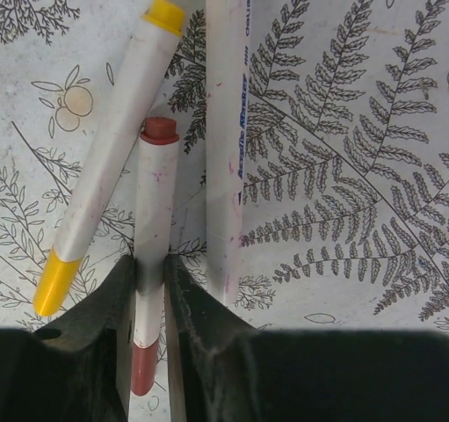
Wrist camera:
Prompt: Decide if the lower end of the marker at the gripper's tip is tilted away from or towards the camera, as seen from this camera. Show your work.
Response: Ends: lower 41,315; upper 173,3
Axis, upper to lower (right, down, forward): (-0.48, 0.82, 0.31)
Result: away

